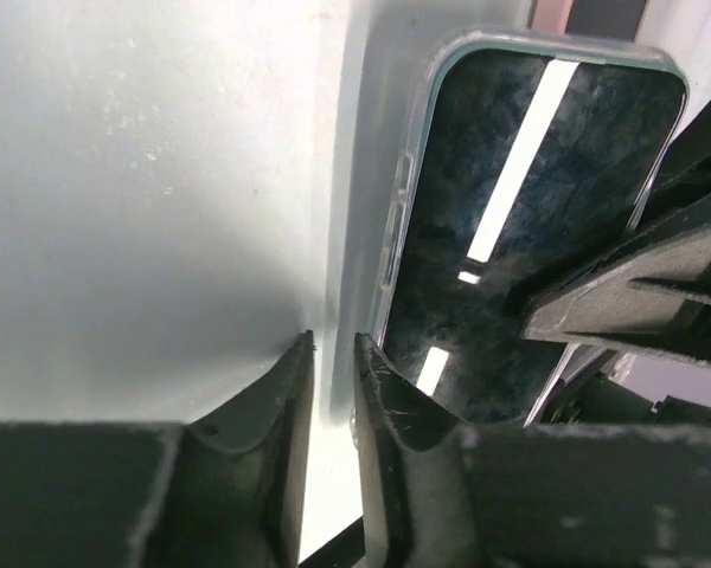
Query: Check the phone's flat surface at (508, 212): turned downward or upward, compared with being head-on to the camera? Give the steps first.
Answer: Normal (right, down, forward): (0.08, 0.52, -0.85)
Result: downward
